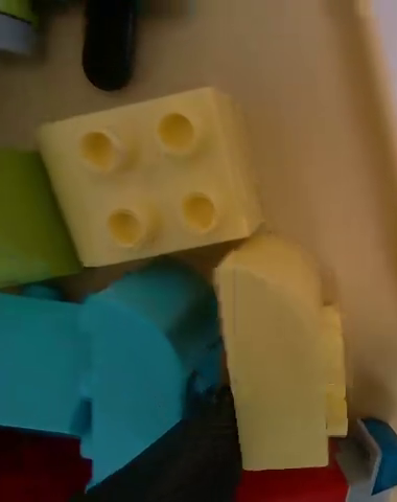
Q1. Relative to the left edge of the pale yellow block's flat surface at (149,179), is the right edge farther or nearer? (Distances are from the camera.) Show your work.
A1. Normal (right, down, forward): x=-0.43, y=0.24, z=-0.87
Result: nearer

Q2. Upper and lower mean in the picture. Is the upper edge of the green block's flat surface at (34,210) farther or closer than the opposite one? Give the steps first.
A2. Normal (right, down, forward): x=0.86, y=-0.14, z=-0.48
Result: farther

